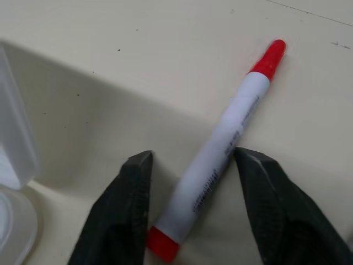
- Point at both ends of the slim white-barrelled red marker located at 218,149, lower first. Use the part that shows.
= 156,254 and 281,39
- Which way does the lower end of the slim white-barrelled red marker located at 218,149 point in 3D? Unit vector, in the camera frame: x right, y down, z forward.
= (-0.53, 0.79, -0.31)
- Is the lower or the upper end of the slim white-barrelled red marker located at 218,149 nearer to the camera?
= Lower
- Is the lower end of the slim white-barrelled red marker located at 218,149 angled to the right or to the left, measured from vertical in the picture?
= Left
